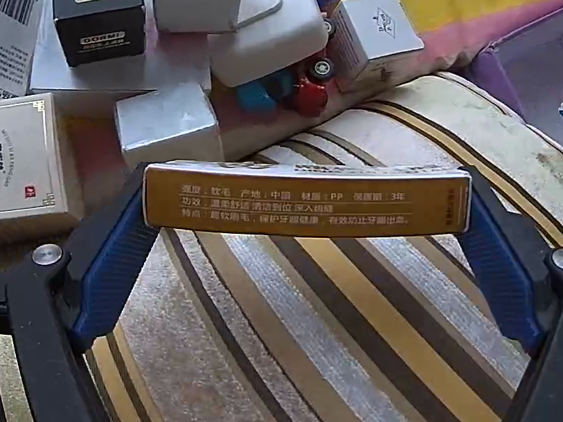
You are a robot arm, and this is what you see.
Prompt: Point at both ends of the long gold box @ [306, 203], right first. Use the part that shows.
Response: [471, 197] and [142, 192]

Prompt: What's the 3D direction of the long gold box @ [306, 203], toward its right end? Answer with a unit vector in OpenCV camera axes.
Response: [1.00, 0.03, -0.01]

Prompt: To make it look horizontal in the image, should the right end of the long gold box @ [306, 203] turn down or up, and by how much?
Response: turn it 1° up

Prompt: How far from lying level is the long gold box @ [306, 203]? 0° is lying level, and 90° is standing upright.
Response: 14°

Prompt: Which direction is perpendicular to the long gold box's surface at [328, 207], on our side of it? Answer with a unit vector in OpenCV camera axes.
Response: [-0.02, 0.25, -0.97]

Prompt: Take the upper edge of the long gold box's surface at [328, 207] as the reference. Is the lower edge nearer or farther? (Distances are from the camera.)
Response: farther

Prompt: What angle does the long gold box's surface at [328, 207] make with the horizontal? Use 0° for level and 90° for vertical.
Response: 28°

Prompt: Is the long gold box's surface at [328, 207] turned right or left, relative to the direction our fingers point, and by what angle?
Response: 2° right

